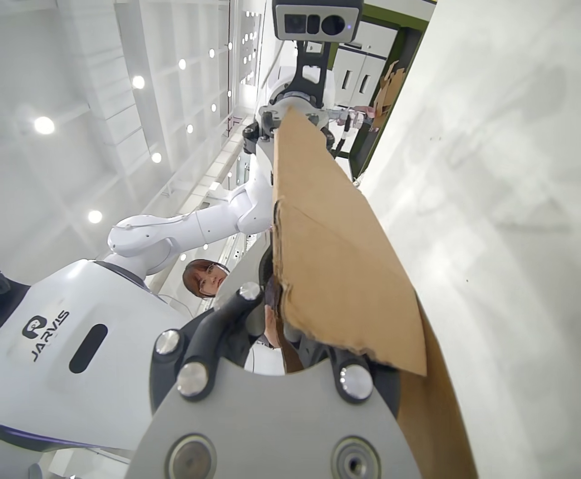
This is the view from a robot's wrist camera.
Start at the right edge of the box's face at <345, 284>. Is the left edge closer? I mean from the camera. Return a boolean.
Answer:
True
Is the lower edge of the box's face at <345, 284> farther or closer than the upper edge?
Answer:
Closer.
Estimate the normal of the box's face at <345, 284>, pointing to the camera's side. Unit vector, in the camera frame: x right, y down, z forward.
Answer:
[0.36, -0.49, -0.79]
